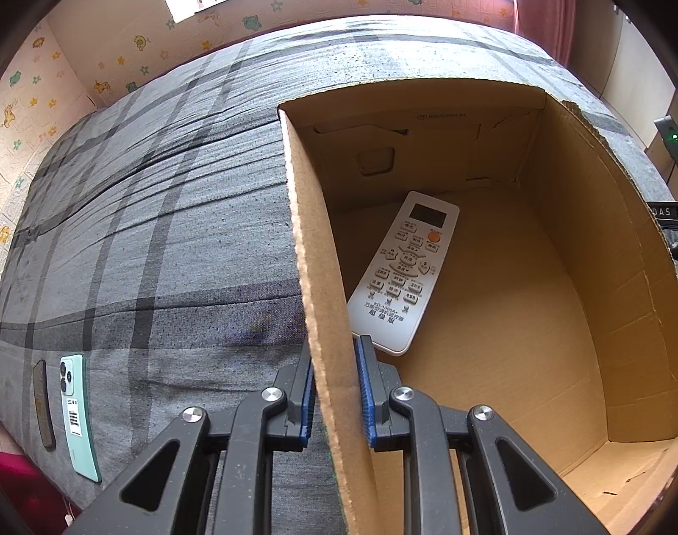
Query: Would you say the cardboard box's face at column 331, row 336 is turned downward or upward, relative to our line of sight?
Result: upward
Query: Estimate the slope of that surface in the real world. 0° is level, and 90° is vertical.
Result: 77 degrees
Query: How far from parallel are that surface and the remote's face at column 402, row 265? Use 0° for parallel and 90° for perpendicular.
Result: 76 degrees
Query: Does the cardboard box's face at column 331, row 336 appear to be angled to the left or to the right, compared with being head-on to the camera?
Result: to the right
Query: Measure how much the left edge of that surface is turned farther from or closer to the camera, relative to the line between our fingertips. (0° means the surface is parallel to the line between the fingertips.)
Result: 67 degrees closer to the camera
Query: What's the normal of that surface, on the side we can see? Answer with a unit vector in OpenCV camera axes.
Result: x=0.93, y=-0.31, z=-0.21
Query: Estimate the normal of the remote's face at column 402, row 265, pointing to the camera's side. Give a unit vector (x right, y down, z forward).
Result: x=-0.11, y=-0.53, z=-0.84
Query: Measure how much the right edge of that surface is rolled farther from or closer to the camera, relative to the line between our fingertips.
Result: 8 degrees closer to the camera
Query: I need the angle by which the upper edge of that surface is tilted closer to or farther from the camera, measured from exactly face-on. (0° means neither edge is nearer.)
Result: 33 degrees farther from the camera
